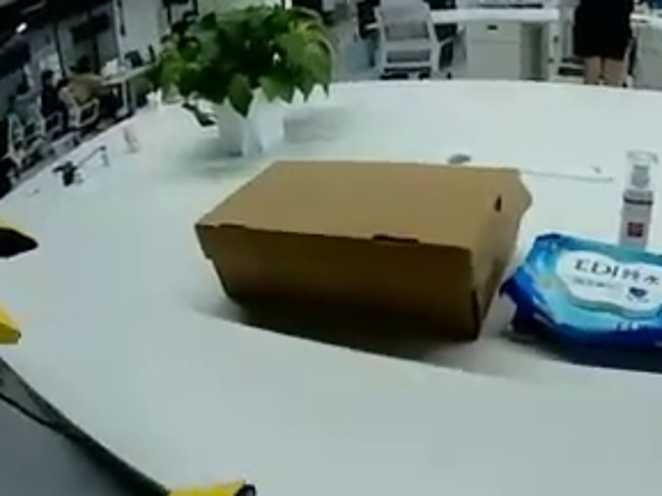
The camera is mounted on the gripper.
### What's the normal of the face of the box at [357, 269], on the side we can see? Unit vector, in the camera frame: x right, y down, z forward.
[-0.51, 0.48, -0.71]

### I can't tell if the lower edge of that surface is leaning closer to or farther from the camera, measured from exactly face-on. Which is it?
farther

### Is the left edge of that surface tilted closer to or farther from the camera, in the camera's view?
farther

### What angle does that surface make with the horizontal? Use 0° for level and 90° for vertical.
87 degrees

